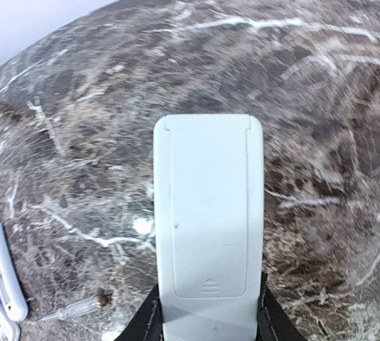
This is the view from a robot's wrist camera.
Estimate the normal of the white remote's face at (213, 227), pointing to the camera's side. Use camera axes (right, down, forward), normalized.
(-0.11, -0.03, -0.99)
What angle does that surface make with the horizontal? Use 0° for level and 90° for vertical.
18 degrees
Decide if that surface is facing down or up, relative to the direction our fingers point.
Up
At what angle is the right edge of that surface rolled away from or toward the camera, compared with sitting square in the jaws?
1 degree toward
